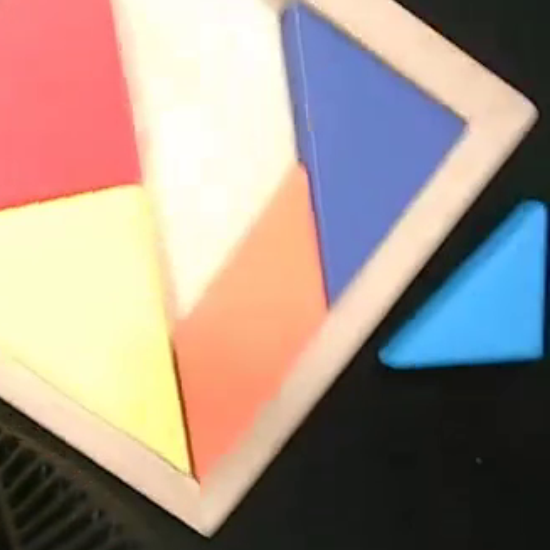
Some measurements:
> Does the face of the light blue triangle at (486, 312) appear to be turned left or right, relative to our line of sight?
Right
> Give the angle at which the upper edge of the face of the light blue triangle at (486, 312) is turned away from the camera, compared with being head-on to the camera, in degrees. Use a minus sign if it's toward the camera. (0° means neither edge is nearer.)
-8
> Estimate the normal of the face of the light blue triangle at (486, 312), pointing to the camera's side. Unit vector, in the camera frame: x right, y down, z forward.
(0.26, 0.08, -0.96)
